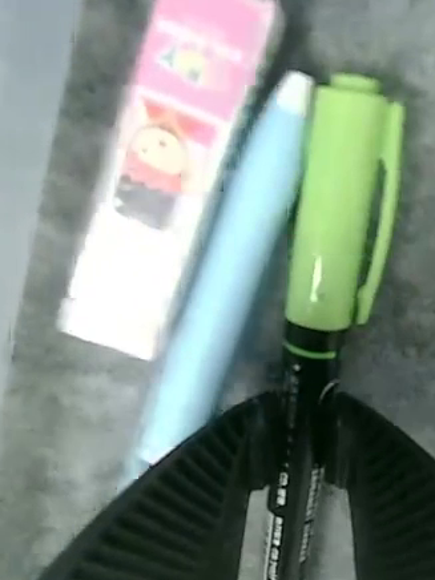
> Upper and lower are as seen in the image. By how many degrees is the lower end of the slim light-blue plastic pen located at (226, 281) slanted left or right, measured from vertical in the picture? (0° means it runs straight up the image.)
20 deg left
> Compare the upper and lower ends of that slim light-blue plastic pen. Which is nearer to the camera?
Upper
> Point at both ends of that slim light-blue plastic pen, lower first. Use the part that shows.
(148, 490) and (302, 73)
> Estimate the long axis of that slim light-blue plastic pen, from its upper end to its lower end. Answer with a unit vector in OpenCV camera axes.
(-0.33, 0.91, 0.25)
